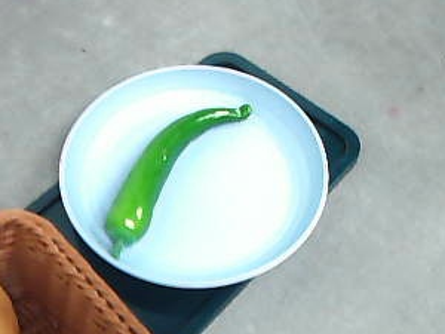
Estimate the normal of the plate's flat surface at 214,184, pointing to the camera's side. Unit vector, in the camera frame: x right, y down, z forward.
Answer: x=0.03, y=-0.57, z=-0.82
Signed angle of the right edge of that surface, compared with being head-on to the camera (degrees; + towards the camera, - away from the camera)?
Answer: -1
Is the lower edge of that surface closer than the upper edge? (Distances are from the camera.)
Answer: yes
